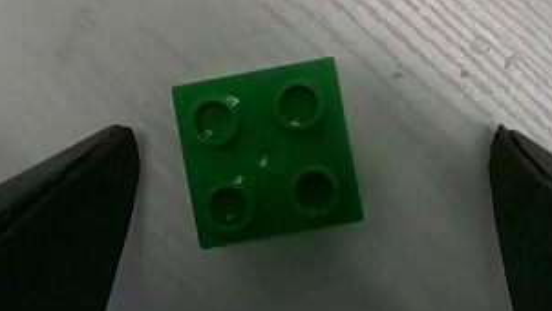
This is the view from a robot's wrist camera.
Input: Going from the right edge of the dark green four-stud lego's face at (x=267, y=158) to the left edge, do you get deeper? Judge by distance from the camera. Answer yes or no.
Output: Yes
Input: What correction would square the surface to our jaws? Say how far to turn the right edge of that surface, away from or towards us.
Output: Turn it 3 degrees away from us
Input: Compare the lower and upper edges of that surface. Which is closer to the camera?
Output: Upper
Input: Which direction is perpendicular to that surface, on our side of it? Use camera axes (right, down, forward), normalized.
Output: x=-0.15, y=0.14, z=-0.98
